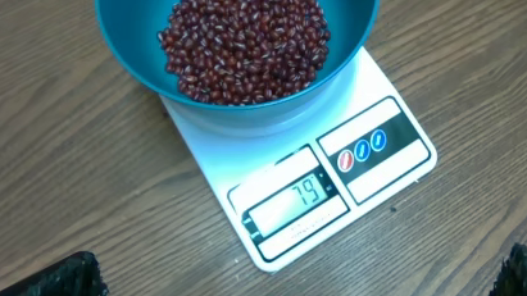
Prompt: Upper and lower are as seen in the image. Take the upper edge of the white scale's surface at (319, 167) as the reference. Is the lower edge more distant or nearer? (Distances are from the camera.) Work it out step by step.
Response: Normal (right, down, forward): x=-0.03, y=-0.21, z=-0.98
Result: nearer

